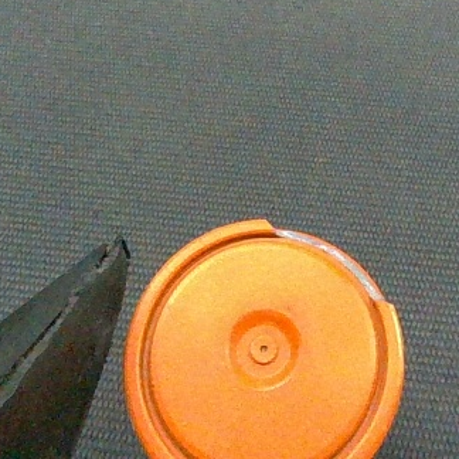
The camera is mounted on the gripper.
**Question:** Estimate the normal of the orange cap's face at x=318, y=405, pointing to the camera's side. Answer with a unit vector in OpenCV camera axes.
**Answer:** (-0.08, -0.34, -0.94)

